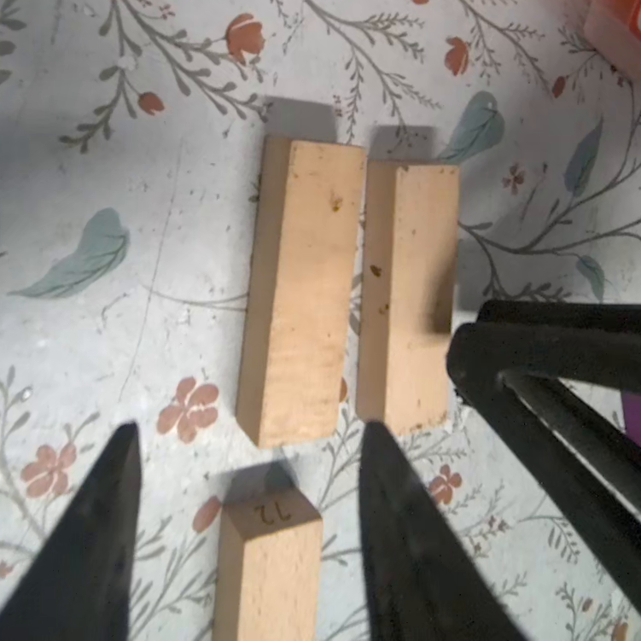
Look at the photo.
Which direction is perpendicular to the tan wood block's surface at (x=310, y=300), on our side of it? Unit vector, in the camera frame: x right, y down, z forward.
x=0.55, y=0.32, z=-0.77
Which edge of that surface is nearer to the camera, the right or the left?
left
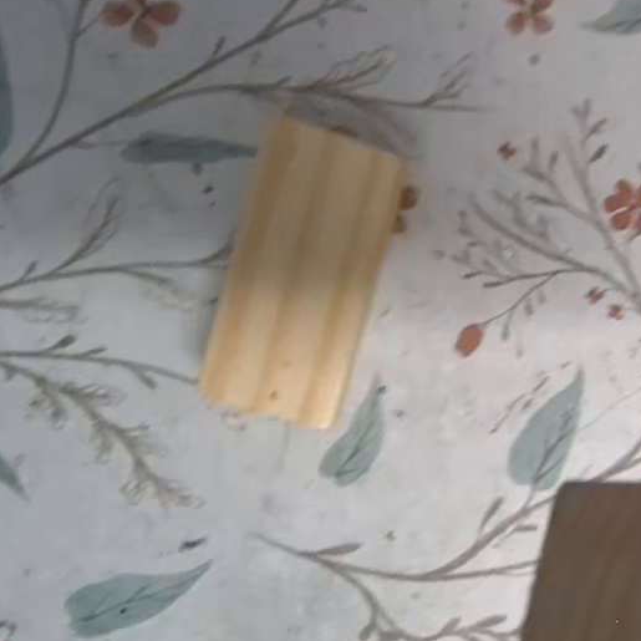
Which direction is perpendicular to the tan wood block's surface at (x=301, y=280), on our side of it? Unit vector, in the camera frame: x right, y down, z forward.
x=-0.16, y=0.12, z=-0.98
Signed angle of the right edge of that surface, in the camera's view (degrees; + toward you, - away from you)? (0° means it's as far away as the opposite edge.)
10
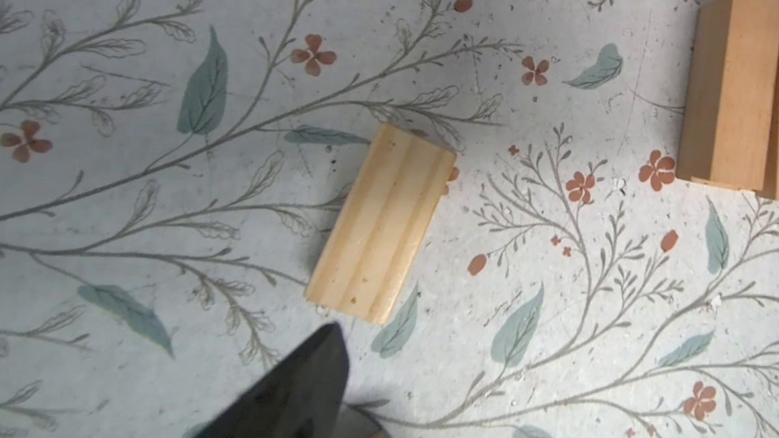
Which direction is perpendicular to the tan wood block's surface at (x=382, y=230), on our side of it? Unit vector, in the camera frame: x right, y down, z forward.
x=-0.10, y=0.18, z=-0.98
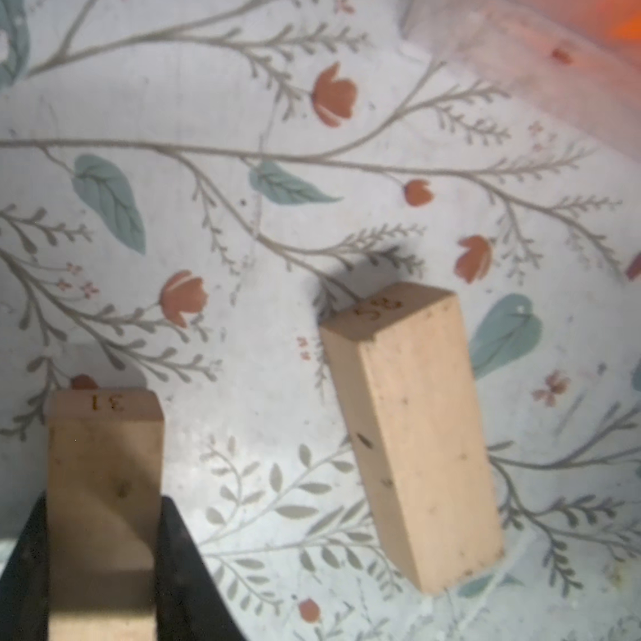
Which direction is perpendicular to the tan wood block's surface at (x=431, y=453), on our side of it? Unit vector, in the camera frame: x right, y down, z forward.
x=0.58, y=0.25, z=-0.78
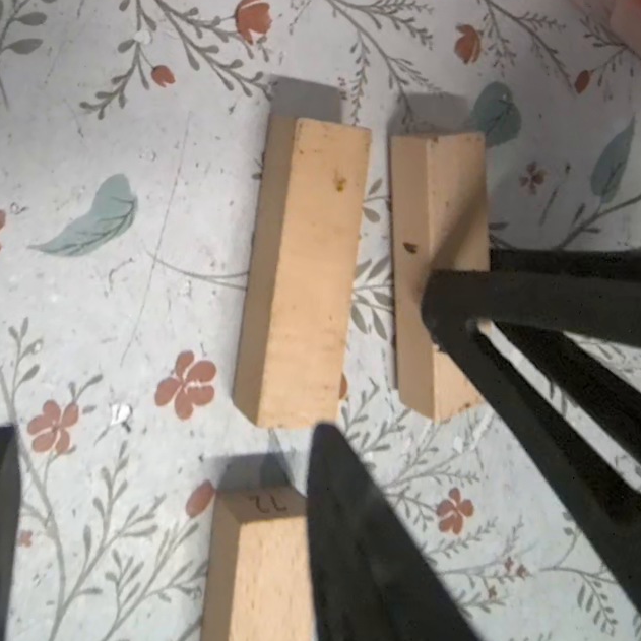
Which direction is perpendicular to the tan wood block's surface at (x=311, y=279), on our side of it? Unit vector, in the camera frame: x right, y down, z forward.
x=0.56, y=0.28, z=-0.78
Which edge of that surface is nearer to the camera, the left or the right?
left
